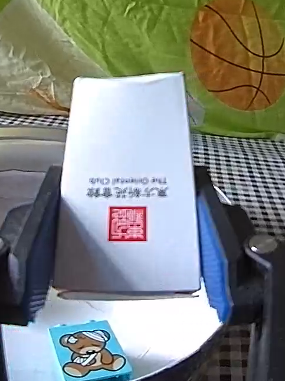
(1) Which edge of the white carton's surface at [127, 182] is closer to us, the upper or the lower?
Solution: The lower edge.
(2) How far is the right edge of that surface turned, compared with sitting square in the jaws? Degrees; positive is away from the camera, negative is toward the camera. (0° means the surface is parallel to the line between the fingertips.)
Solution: -5
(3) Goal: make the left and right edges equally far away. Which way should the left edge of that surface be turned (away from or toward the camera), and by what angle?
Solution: Turn it 4° toward the camera.
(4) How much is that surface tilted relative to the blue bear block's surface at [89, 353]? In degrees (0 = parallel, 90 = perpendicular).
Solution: 44°.
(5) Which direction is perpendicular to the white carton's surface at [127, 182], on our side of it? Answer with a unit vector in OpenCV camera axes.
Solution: (-0.03, -0.37, -0.93)
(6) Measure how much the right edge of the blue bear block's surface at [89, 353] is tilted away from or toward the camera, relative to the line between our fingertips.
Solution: 3° away from the camera.
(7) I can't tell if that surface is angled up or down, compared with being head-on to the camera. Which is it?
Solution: Up.
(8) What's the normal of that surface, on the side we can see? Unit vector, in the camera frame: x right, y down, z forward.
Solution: (0.08, -0.91, -0.42)
